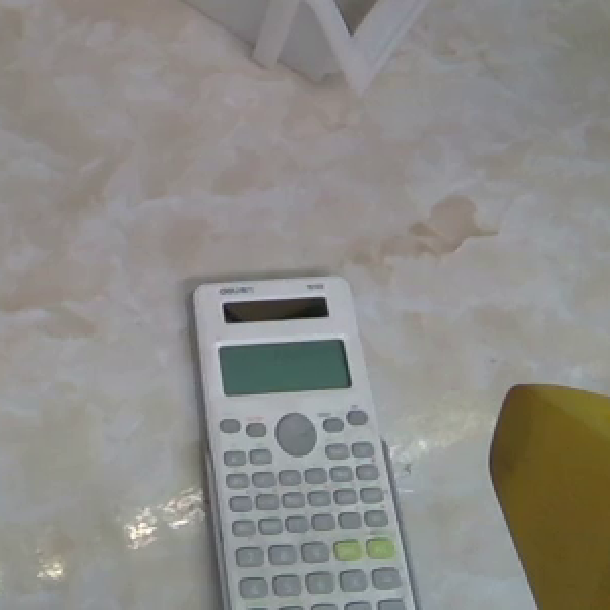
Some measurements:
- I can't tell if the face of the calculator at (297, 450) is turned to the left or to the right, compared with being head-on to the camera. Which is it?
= Right
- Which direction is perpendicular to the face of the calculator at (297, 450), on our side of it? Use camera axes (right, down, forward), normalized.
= (0.22, -0.27, -0.94)
